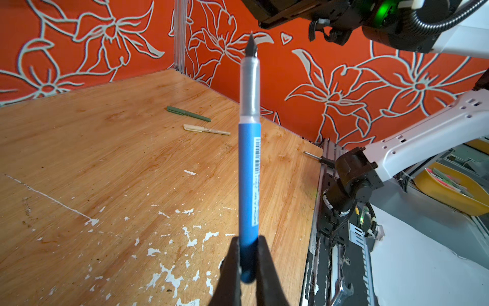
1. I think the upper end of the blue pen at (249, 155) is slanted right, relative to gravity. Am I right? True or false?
False.
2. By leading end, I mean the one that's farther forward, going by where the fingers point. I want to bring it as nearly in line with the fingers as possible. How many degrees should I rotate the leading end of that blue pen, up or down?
Turn it 69 degrees down.
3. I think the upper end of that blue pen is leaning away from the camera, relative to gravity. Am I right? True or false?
True.
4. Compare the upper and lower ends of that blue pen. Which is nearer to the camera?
Upper.
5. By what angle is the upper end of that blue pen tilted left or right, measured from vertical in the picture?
1 degree right.
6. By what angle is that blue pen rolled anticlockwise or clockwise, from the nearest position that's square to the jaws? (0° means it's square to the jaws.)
1 degree clockwise.
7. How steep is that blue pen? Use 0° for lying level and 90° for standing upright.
53 degrees.
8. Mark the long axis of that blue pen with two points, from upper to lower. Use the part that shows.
(251, 34) and (247, 282)
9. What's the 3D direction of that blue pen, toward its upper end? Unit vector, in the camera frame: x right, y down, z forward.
x=0.01, y=-0.99, z=-0.13
